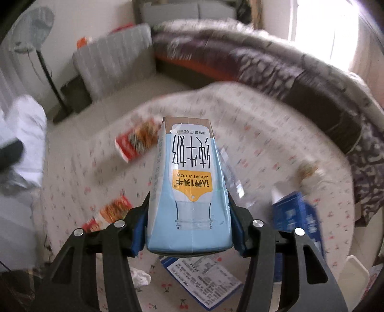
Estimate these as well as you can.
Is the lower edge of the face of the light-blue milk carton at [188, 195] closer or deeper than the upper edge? Closer.
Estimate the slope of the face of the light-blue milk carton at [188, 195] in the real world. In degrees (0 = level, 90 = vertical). 11 degrees.
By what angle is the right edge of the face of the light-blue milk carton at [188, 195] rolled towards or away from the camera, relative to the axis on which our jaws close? Away by 6 degrees.
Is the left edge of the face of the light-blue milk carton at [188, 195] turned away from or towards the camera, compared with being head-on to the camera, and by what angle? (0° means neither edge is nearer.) Towards by 6 degrees.
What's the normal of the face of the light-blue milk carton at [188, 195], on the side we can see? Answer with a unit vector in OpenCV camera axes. (0.12, -0.61, -0.78)
